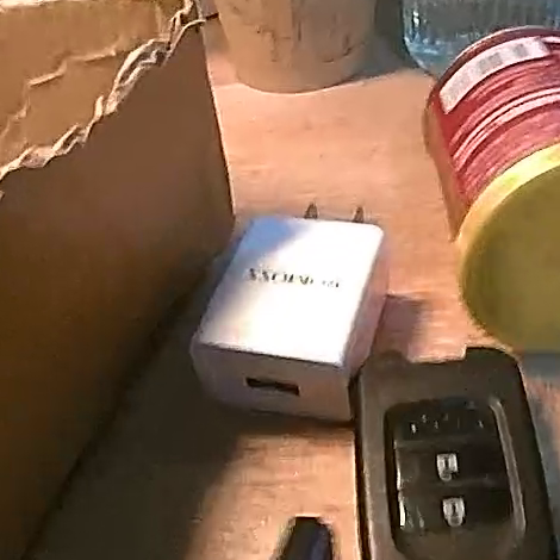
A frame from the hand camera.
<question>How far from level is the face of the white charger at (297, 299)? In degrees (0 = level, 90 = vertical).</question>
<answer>1°.</answer>
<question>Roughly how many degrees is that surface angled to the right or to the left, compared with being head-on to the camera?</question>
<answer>To the left by 10°.</answer>
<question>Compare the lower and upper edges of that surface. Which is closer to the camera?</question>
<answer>The lower edge.</answer>
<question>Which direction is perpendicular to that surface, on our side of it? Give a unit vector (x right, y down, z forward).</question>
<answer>x=-0.15, y=-0.69, z=-0.70</answer>
